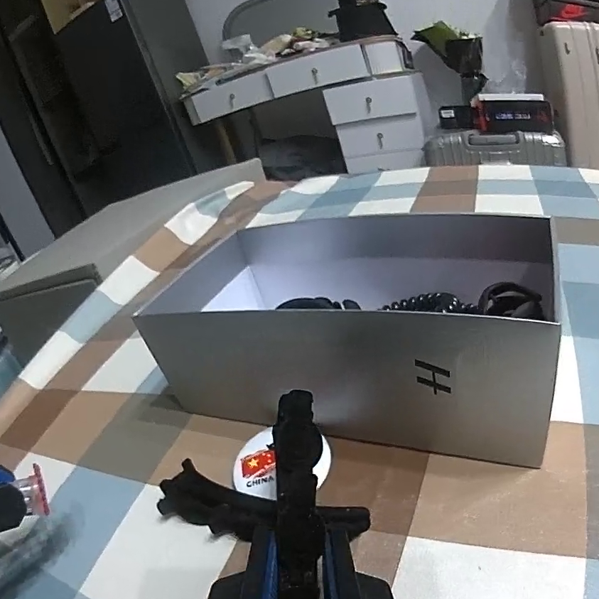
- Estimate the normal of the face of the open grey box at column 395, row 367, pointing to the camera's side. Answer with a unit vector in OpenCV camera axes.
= [-0.43, 0.51, -0.75]
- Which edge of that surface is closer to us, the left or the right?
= The right edge.
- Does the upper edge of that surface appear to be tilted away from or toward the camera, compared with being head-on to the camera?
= Toward the camera.
